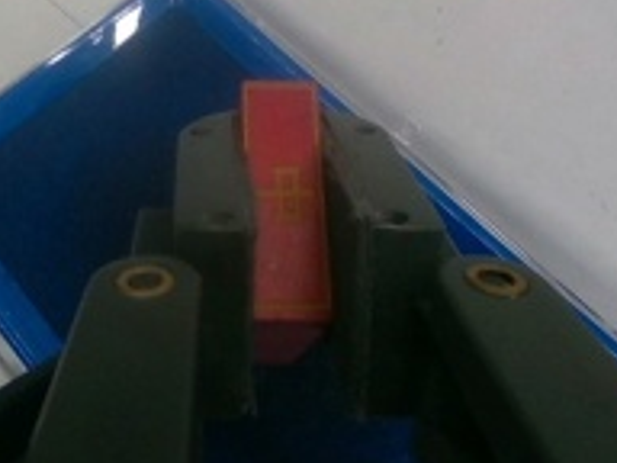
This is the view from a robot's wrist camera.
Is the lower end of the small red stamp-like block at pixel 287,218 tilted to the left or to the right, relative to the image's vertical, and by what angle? 4 deg to the right
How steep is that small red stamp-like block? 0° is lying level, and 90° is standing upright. 5 deg
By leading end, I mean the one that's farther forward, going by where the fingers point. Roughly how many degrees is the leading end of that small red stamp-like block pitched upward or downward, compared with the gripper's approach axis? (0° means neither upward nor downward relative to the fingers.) 41 deg upward
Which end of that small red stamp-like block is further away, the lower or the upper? the upper end
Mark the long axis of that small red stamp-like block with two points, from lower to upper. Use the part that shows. 296,361 and 278,80
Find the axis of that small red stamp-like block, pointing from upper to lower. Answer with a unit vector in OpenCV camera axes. [0.07, 0.92, -0.38]
